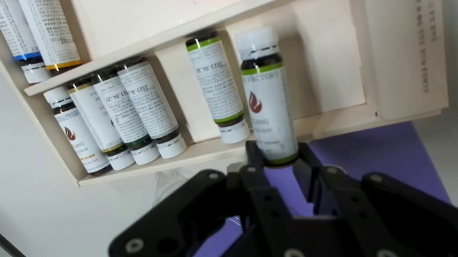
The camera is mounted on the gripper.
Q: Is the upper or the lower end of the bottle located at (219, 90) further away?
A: Lower
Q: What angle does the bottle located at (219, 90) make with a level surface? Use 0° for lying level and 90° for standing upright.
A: 2 degrees
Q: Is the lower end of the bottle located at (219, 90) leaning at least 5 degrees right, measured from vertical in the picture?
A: Yes
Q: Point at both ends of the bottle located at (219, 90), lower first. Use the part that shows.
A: (235, 142) and (201, 34)
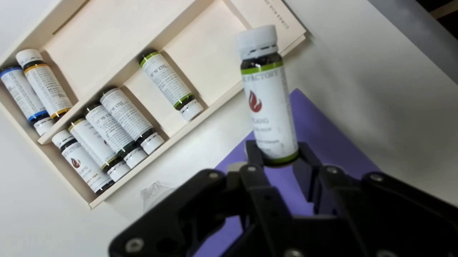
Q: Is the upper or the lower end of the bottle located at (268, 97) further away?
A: Lower
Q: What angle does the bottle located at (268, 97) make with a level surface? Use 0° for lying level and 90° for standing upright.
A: 7 degrees
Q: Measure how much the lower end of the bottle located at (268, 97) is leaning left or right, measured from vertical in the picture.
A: 11 degrees right
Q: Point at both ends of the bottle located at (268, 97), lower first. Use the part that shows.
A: (280, 164) and (254, 28)
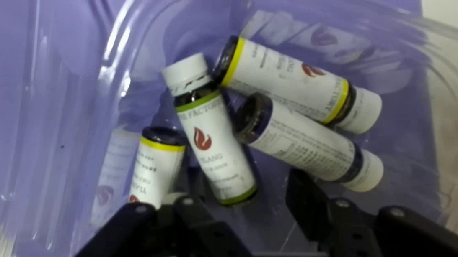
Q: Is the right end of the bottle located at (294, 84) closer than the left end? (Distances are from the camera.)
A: No
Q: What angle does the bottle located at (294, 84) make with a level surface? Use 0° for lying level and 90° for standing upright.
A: 1 degree
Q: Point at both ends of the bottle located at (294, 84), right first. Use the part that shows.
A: (377, 119) and (220, 52)
